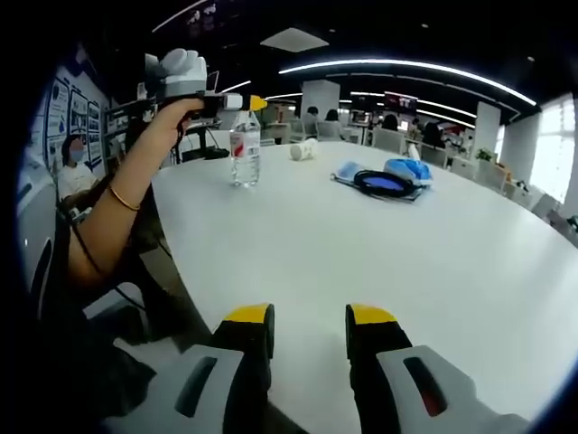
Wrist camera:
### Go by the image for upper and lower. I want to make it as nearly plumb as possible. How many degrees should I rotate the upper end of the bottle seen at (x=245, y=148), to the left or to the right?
Turn it left by 1°

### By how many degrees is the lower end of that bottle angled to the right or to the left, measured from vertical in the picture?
0°

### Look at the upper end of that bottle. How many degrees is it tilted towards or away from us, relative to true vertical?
Away by 1°

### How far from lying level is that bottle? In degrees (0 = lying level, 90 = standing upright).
89°

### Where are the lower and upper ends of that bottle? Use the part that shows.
(x=246, y=186) and (x=246, y=110)

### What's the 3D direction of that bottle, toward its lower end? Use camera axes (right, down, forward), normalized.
(-0.03, 0.88, 0.47)

